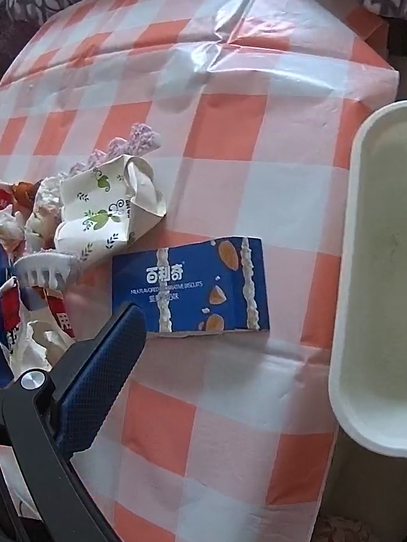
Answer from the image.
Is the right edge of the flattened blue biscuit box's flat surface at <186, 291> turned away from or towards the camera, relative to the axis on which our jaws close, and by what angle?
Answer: towards by 12°
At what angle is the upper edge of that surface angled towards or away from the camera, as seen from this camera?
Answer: away by 5°
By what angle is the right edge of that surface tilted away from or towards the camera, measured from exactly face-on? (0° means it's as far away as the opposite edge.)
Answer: towards by 29°
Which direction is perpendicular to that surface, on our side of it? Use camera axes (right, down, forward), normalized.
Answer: (-0.44, -0.13, -0.89)
